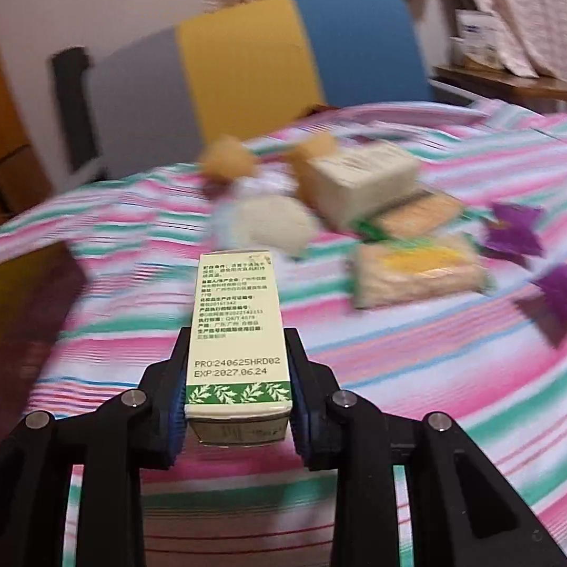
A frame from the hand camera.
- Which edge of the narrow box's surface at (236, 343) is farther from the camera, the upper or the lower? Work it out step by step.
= Normal (right, down, forward): (0.00, -0.70, -0.71)
Result: Upper
